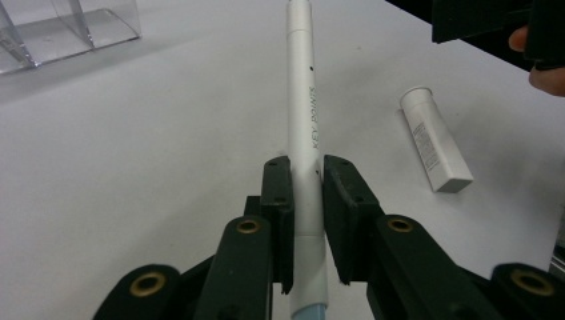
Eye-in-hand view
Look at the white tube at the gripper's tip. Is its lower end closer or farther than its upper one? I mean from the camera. closer
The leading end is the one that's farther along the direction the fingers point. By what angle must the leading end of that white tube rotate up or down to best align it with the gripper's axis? turn it 53 degrees down
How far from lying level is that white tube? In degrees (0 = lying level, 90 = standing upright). 19 degrees
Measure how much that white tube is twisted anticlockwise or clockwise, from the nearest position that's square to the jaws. 2 degrees anticlockwise
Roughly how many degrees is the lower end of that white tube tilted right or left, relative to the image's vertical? 3 degrees right
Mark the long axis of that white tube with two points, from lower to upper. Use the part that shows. (313, 313) and (297, 0)
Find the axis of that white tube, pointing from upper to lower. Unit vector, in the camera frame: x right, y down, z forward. x=0.02, y=0.94, z=-0.34
